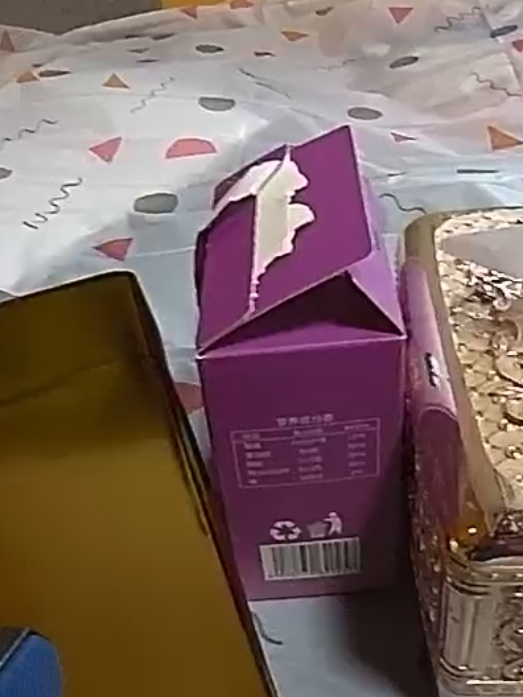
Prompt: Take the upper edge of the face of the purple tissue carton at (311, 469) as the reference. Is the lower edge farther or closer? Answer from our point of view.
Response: Farther.

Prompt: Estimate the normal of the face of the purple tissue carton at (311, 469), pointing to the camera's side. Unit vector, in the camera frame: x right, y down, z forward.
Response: x=0.04, y=0.59, z=-0.81

